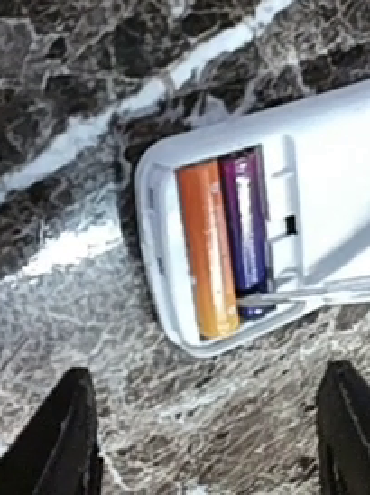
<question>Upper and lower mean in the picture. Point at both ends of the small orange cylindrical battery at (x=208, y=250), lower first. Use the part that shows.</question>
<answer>(x=221, y=336) and (x=196, y=163)</answer>
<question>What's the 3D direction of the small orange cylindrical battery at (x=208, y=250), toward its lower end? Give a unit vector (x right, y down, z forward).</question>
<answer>x=0.14, y=0.89, z=0.43</answer>
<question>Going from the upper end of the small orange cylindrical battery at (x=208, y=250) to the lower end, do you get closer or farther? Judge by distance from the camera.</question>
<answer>Farther</answer>
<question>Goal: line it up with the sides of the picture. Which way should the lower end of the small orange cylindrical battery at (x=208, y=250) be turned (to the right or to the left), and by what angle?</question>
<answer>Turn it 8 degrees left</answer>
